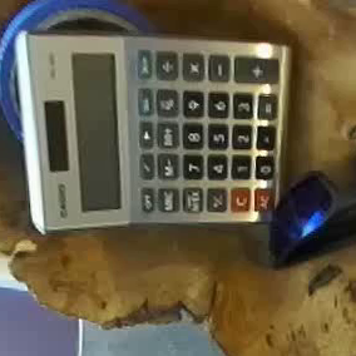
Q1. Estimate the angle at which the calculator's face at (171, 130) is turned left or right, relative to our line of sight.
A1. 13° right.

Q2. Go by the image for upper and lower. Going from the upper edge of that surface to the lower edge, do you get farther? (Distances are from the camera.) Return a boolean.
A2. True

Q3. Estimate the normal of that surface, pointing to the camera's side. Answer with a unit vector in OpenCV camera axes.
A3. (0.23, 0.25, -0.94)

